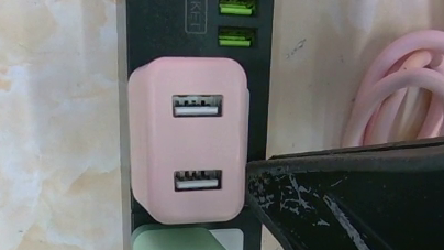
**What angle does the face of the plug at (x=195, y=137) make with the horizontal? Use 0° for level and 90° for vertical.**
1 deg.

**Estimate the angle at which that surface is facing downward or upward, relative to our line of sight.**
3 deg downward.

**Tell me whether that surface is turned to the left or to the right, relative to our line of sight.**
To the right.

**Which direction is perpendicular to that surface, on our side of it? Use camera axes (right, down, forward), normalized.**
(0.28, 0.04, -0.96)

